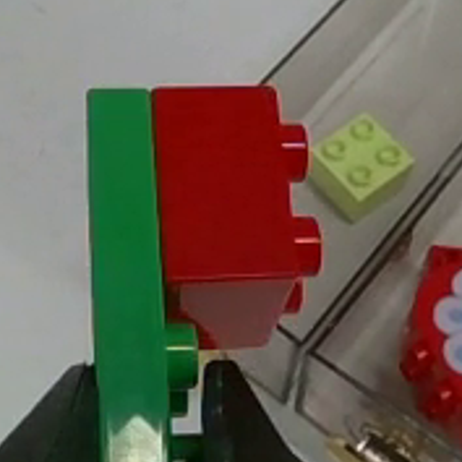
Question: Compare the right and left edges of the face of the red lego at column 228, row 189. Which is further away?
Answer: The right edge

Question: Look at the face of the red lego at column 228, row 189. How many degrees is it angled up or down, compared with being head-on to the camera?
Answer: Up by 28 degrees

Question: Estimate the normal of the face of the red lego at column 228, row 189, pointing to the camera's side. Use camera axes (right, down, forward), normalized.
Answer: [0.13, -0.43, -0.89]

